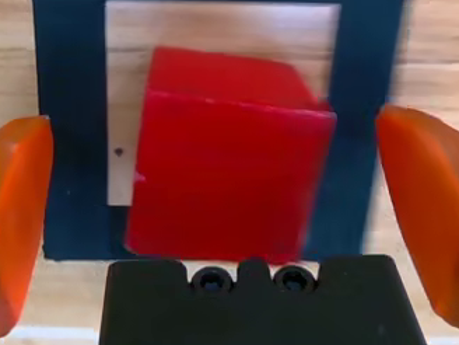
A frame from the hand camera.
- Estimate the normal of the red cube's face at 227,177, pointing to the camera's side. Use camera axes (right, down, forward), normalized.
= x=0.06, y=0.48, z=-0.88
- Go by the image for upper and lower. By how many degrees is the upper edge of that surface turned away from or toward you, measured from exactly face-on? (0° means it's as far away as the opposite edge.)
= Toward by 29°.
